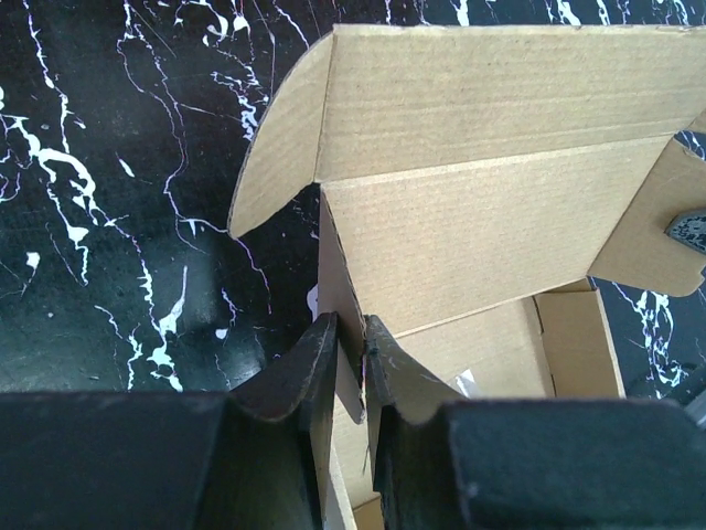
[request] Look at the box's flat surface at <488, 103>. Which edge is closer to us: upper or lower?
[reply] the upper edge
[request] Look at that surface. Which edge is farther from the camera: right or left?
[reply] the right edge
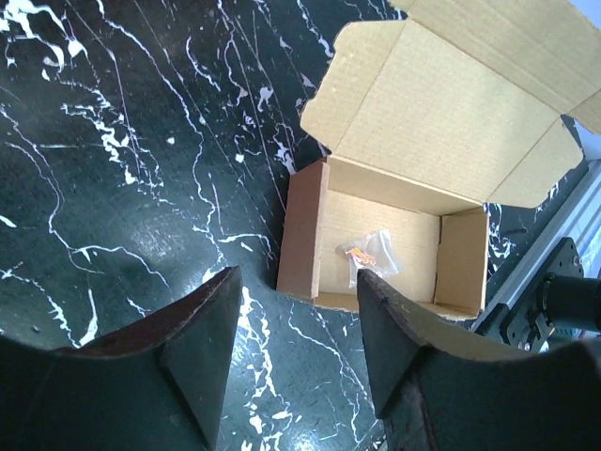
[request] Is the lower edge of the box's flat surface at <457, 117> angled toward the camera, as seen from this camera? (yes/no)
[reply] no
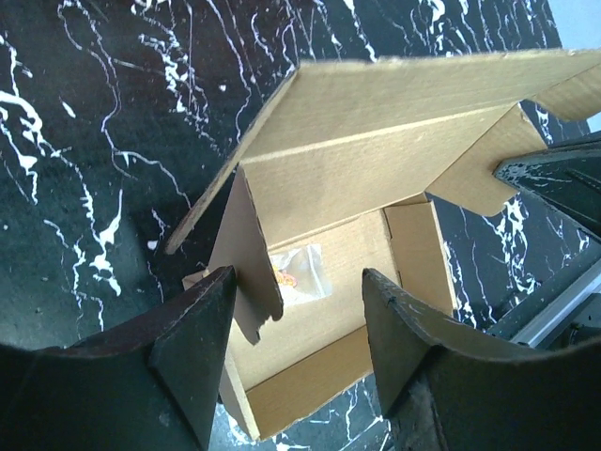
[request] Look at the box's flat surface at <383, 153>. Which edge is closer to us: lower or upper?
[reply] the upper edge
